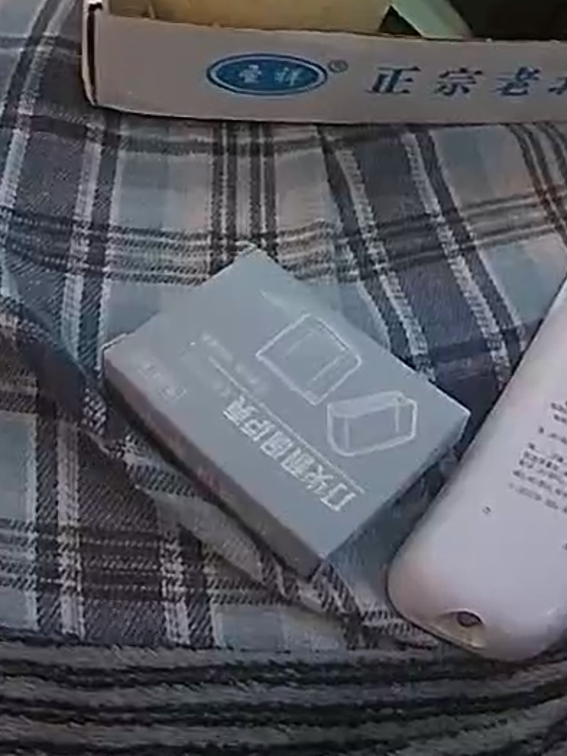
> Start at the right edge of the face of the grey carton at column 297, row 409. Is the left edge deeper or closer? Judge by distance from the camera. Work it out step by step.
Normal (right, down, forward): [0.16, -0.44, -0.88]
Result: Closer
